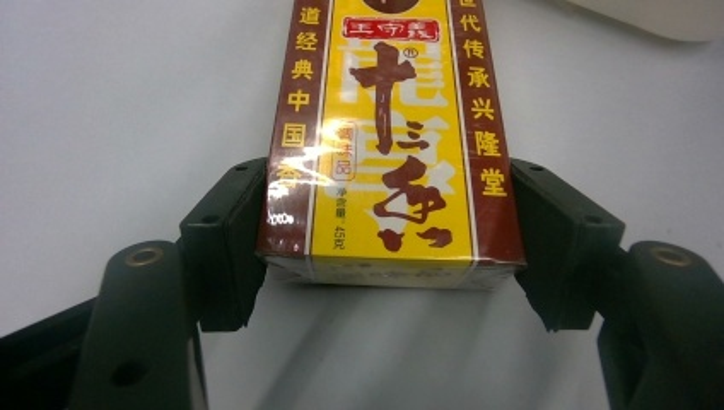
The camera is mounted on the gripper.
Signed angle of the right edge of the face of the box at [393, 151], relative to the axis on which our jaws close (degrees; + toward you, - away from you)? -1
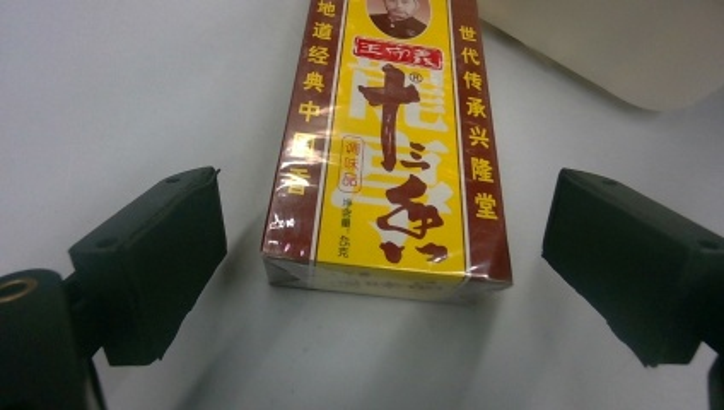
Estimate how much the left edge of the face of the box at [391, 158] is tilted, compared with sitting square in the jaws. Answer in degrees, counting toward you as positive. 8
